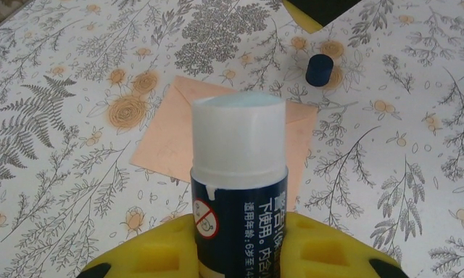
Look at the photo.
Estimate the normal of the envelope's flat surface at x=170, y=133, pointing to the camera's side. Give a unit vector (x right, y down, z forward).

(-0.11, -0.46, -0.88)

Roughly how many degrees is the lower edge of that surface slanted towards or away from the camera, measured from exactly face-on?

Towards by 30 deg.

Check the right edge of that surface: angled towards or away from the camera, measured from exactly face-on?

Towards.

